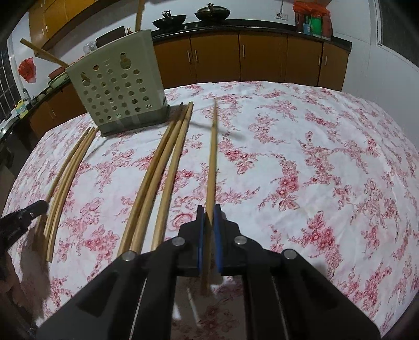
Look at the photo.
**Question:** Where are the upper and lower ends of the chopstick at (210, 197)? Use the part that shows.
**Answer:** (215, 99) and (204, 295)

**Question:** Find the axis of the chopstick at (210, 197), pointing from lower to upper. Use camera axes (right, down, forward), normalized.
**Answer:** x=0.05, y=-0.75, z=0.65

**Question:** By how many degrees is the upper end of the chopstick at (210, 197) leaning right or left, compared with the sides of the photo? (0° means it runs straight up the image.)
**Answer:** right by 3°

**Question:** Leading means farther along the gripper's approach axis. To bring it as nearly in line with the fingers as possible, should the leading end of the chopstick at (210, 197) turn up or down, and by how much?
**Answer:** turn it down by 35°

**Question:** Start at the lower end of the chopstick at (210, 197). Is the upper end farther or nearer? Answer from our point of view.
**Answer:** farther

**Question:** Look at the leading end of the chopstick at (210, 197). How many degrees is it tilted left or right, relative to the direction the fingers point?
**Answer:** right by 4°

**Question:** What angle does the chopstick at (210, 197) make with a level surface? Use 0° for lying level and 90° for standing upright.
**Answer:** 2°

